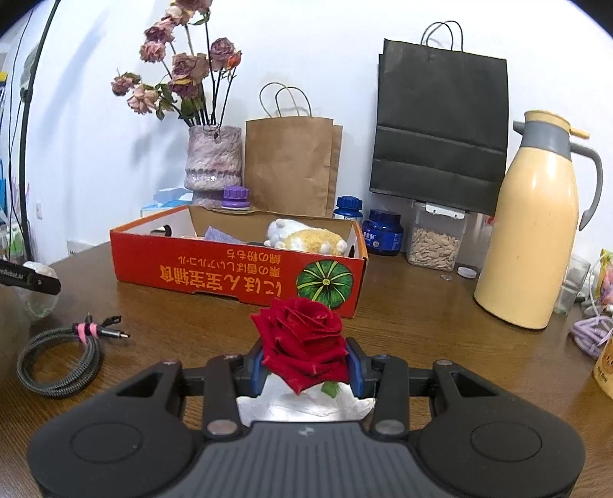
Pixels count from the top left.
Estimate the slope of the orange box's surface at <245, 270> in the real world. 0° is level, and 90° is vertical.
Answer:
87°.
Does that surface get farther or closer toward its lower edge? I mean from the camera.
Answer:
Farther.
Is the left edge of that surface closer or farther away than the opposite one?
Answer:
Farther away.
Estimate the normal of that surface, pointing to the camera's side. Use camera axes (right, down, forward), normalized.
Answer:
x=-0.12, y=0.32, z=-0.94
